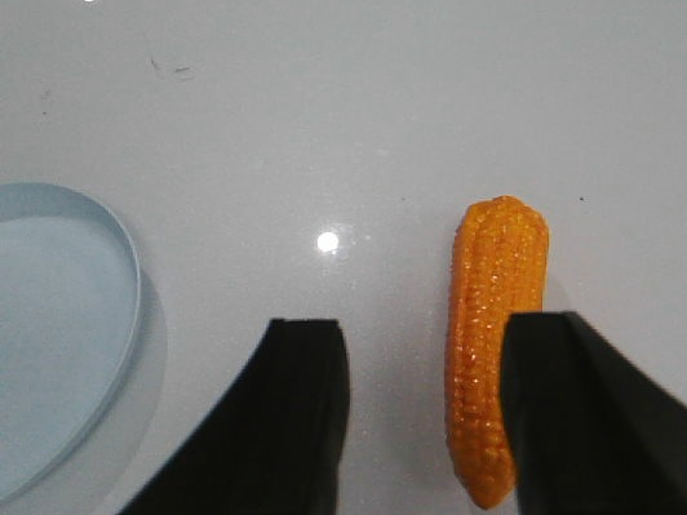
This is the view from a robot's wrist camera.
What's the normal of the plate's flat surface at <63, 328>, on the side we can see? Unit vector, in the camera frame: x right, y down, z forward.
[-0.15, -0.48, -0.86]

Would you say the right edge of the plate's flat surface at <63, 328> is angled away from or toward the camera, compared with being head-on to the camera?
Toward the camera

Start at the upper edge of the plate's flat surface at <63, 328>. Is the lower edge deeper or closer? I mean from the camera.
Closer

